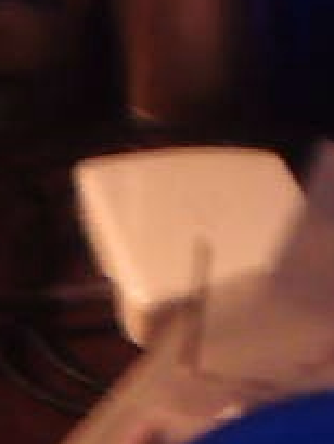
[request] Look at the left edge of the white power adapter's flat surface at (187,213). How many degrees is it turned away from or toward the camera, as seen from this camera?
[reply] 5° toward
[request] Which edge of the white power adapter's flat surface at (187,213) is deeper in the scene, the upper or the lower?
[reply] upper
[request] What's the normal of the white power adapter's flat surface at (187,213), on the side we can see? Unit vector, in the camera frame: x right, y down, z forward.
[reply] (0.05, -0.72, -0.69)
